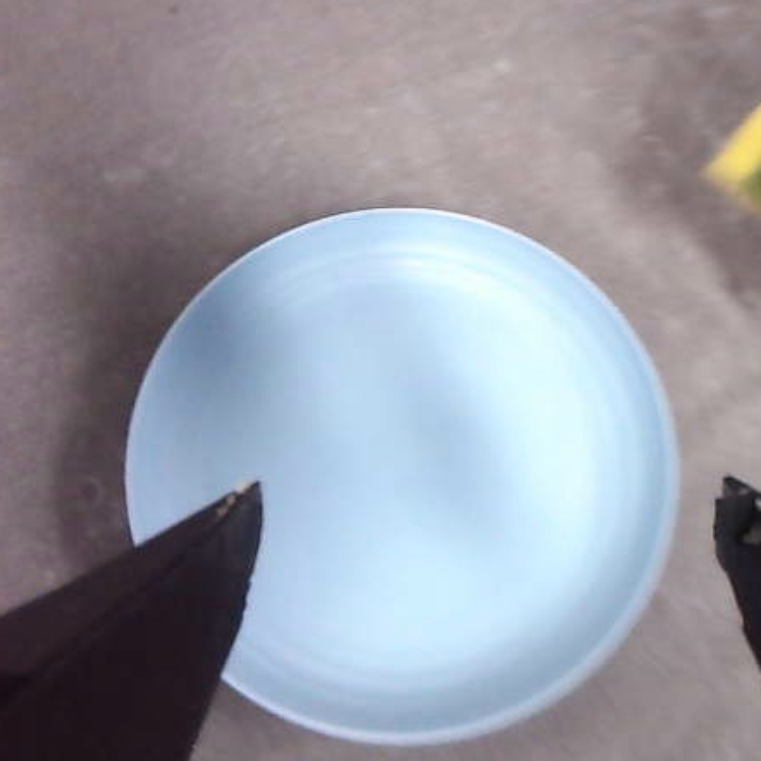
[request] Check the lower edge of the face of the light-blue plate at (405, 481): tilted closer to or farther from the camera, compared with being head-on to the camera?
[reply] closer
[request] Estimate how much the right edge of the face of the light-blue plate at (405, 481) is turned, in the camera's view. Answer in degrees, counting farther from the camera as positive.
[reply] 6
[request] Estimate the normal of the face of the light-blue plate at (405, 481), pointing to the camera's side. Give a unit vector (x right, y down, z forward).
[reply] (0.07, -0.31, -0.95)
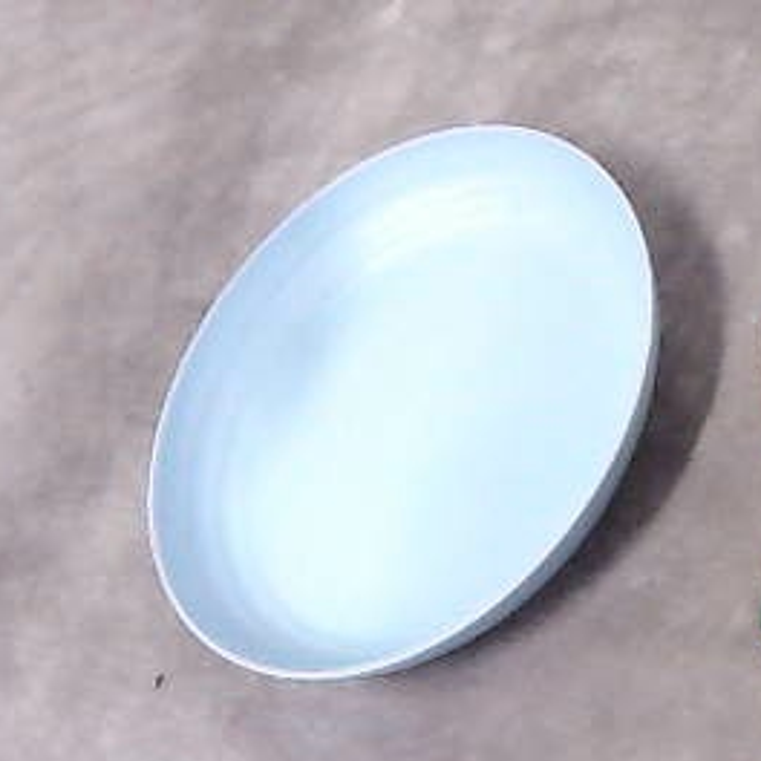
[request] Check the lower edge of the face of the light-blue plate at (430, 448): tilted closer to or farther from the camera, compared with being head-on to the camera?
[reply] closer
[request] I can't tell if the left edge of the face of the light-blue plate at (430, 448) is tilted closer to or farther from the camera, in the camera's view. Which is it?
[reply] farther
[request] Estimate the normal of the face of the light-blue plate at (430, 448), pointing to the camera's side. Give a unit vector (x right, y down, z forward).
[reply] (-0.61, -0.47, -0.64)
